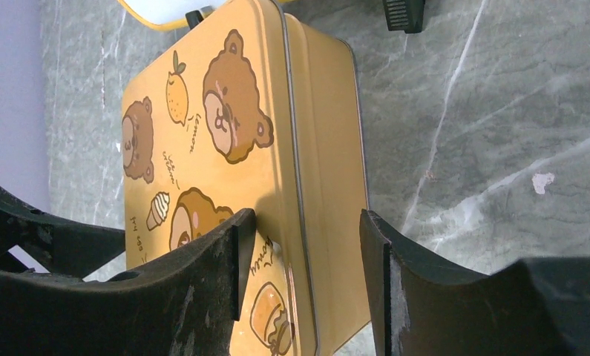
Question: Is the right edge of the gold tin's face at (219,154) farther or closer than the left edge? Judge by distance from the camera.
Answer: Closer

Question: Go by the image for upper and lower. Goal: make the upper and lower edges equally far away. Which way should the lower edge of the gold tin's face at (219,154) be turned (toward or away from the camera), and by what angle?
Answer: Turn it 3 deg toward the camera

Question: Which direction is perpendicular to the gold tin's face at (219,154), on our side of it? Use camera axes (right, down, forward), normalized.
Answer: [-0.69, 0.07, -0.72]

